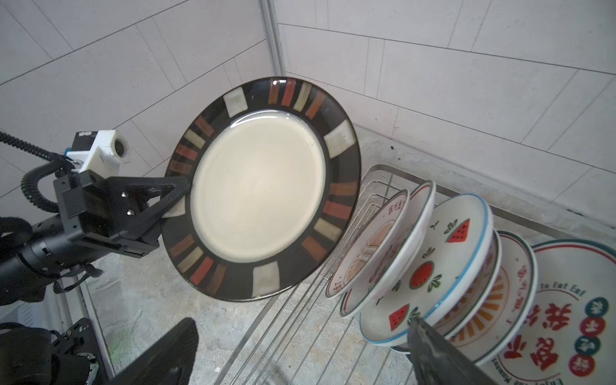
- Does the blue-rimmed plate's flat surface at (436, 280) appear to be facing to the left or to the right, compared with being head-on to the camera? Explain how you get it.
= Normal (right, down, forward): [-0.78, -0.59, 0.20]
Result: To the left
